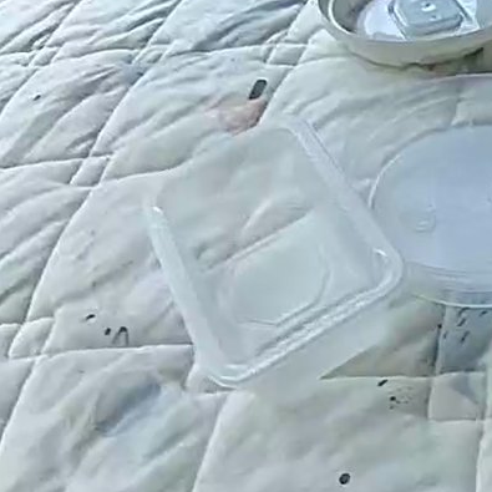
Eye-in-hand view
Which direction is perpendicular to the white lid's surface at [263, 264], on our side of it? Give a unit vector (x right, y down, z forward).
(-0.27, -0.66, -0.71)
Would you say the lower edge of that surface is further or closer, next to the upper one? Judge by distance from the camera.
Closer.
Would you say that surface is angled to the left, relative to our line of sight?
Yes.
